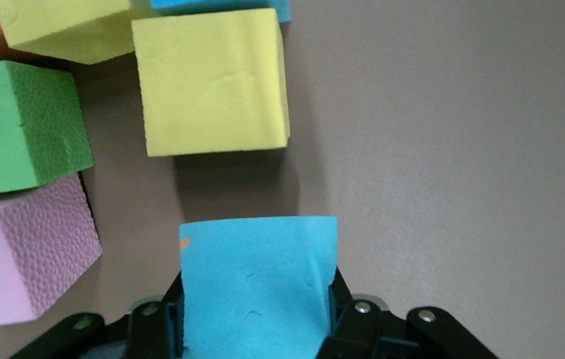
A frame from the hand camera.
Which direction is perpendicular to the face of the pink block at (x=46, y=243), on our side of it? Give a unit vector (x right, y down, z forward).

x=0.99, y=-0.12, z=-0.09

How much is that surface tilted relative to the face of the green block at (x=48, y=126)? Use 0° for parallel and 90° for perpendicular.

8 degrees

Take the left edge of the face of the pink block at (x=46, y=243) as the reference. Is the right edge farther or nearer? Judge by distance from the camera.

farther

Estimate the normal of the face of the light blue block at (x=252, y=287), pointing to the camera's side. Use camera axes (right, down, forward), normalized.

x=0.05, y=-0.13, z=-0.99

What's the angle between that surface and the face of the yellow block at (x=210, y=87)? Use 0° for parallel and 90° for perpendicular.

18 degrees

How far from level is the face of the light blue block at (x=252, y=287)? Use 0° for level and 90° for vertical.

19 degrees

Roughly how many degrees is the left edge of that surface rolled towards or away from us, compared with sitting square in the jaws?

3 degrees towards

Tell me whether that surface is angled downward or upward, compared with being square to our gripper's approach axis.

up

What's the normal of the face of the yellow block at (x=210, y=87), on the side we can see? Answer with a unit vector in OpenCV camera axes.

x=-0.05, y=0.18, z=-0.98

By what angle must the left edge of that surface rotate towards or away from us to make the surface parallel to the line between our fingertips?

turn it 3 degrees towards us

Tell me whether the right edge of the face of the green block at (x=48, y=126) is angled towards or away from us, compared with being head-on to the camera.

away

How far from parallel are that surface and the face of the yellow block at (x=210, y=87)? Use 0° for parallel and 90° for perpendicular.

83 degrees

